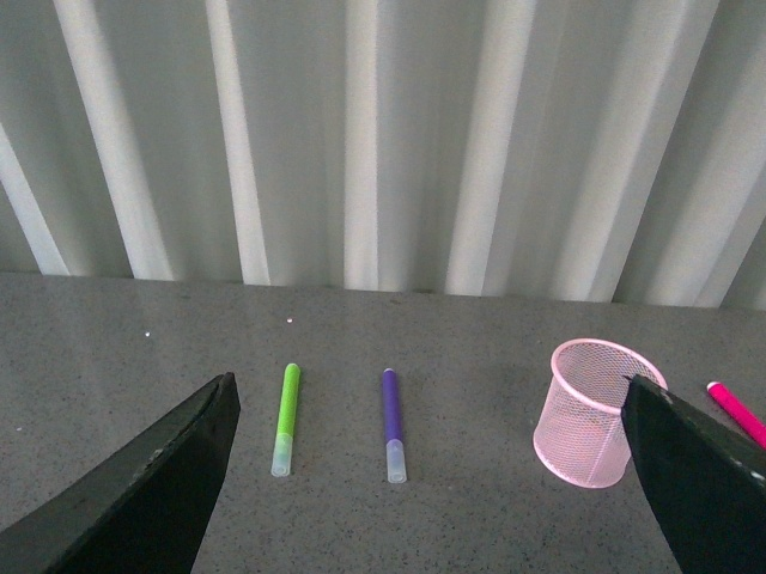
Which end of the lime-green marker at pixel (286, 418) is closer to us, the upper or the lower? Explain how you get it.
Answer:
Ends: upper (293, 363); lower (279, 476)
Axis, lower to upper (right, down, forward): (-0.07, -0.53, 0.85)
Result: The lower end
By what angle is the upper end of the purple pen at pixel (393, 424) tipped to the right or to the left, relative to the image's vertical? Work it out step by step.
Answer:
Ends: upper (388, 368); lower (398, 482)
Result: To the left by 5 degrees
